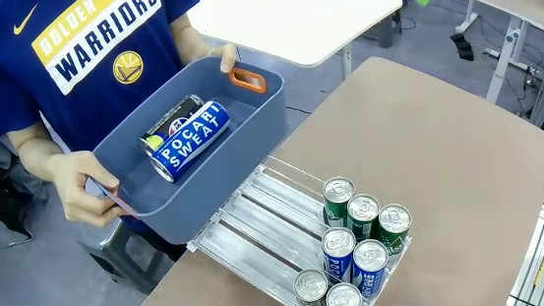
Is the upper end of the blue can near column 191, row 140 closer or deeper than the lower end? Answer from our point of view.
deeper
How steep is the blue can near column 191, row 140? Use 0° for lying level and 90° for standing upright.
3 degrees
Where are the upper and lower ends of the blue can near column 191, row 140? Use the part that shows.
column 223, row 107 and column 160, row 174
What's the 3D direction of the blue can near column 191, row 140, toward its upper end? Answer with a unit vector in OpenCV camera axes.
(0.60, -0.70, 0.39)
